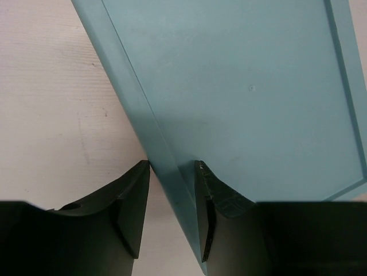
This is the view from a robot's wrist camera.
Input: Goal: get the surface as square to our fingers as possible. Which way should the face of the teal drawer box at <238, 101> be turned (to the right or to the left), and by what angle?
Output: turn it to the left by 15 degrees
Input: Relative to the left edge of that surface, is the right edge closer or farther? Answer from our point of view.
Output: farther
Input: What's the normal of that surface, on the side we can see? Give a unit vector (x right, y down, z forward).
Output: [0.21, 0.17, -0.96]
